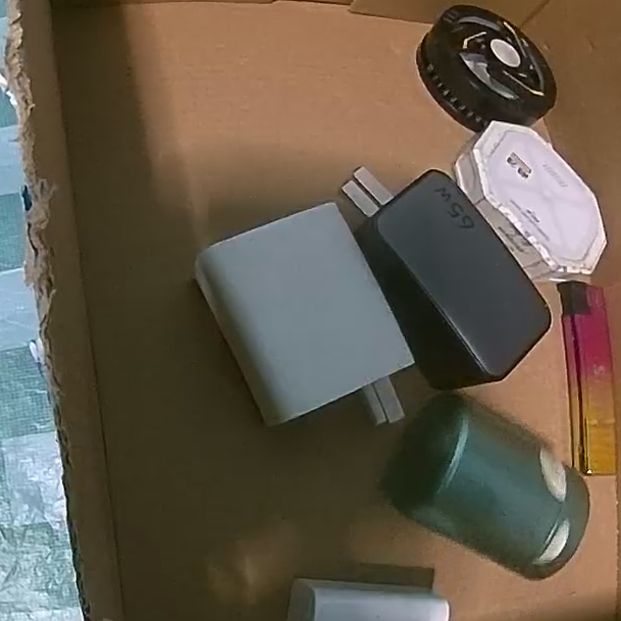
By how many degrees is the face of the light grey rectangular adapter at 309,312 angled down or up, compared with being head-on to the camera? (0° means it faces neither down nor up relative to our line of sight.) up by 14 deg
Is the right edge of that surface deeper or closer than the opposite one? deeper
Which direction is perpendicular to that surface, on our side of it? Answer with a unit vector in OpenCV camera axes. x=0.30, y=-0.24, z=-0.92
